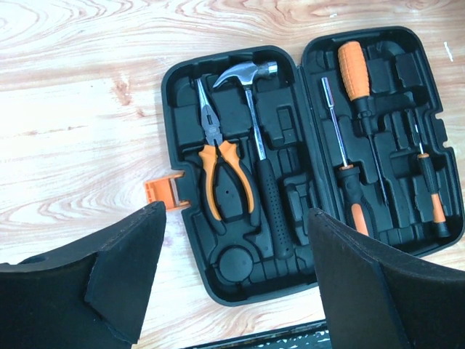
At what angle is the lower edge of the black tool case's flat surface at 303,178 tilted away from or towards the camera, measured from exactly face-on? 2 degrees towards the camera
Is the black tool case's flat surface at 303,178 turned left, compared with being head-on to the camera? no
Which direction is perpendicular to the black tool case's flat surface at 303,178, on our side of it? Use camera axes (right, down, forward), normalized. (0.08, -0.04, -1.00)
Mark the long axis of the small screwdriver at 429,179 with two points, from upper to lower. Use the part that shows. 415,123 and 445,237
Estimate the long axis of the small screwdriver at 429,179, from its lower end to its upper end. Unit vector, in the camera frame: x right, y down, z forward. (-0.21, -0.97, 0.08)
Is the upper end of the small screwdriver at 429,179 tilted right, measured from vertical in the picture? no
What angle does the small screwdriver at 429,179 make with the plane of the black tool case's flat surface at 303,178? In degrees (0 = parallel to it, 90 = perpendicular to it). 3 degrees
